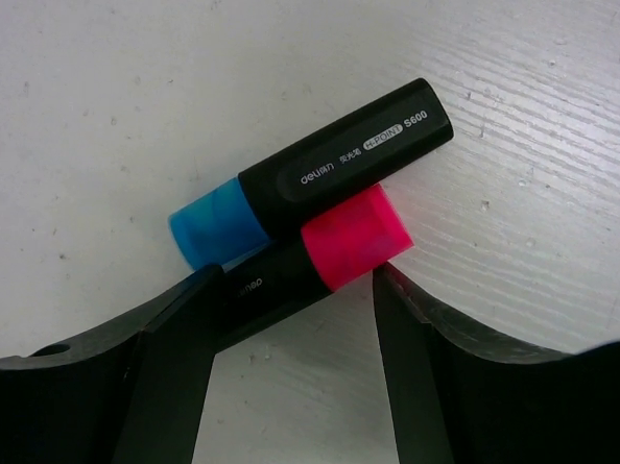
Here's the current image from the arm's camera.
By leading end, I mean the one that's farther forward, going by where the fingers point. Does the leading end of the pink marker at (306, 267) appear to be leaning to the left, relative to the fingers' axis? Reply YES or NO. NO
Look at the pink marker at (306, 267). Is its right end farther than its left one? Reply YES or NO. NO
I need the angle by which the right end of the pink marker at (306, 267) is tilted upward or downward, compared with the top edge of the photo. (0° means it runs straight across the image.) 31° up
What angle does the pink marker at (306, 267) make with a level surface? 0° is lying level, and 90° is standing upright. 2°
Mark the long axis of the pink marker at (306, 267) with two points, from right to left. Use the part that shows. (397, 211) and (210, 325)
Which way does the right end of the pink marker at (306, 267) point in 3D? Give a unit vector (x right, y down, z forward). x=0.84, y=-0.52, z=-0.15
